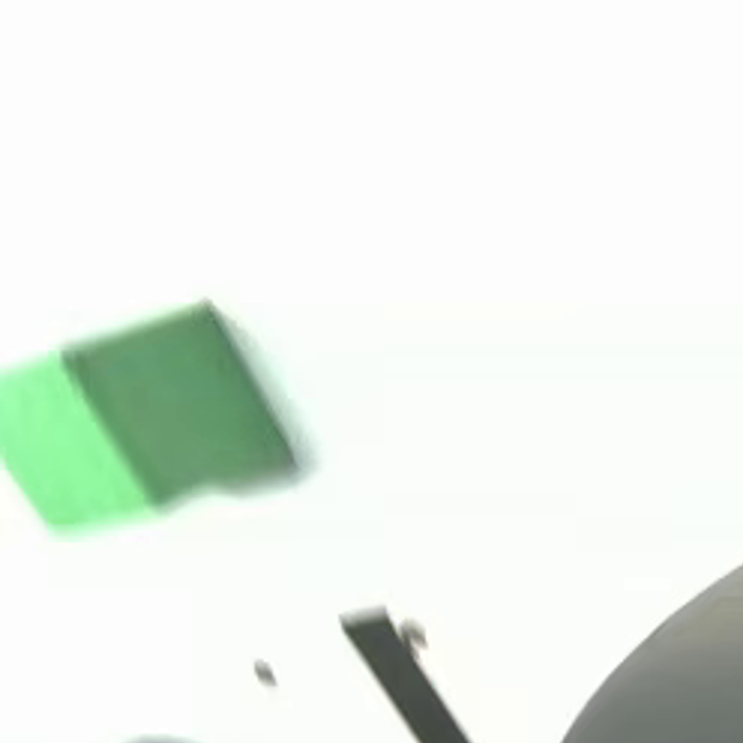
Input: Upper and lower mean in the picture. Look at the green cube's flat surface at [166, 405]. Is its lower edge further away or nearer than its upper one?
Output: nearer
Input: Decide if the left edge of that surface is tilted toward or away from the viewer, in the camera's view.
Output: toward the viewer
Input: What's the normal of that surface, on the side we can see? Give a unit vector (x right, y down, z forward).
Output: [0.69, -0.18, -0.70]
